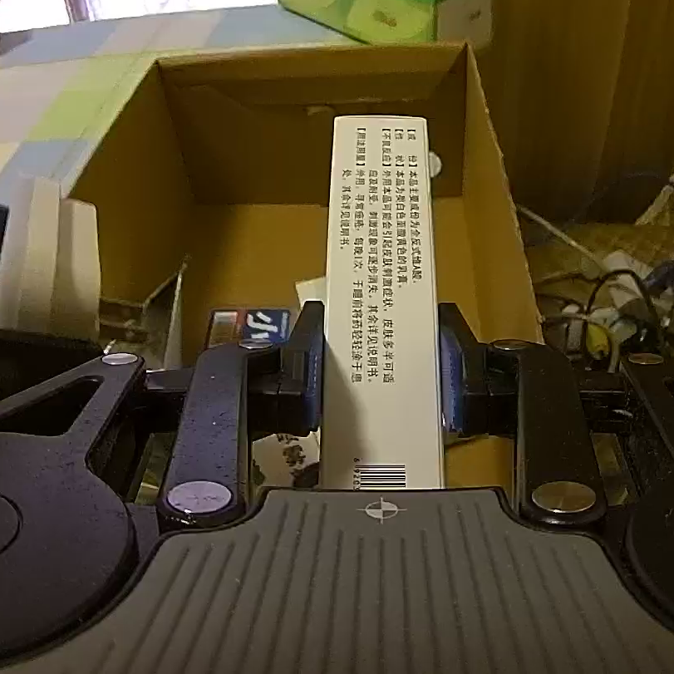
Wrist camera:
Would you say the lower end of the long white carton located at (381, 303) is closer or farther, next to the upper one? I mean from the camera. Closer
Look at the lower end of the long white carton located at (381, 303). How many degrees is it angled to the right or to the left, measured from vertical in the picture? Right by 1°
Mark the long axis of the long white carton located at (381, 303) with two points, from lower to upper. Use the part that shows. (384, 490) and (378, 115)
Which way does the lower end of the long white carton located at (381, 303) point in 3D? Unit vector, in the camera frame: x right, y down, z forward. x=-0.02, y=0.93, z=-0.38
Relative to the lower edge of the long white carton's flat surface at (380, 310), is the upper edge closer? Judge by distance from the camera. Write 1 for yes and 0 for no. 0
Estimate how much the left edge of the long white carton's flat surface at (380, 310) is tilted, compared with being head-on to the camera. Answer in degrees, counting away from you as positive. 2
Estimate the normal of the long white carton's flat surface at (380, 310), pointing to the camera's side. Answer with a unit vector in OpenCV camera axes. x=-0.09, y=-0.38, z=-0.92
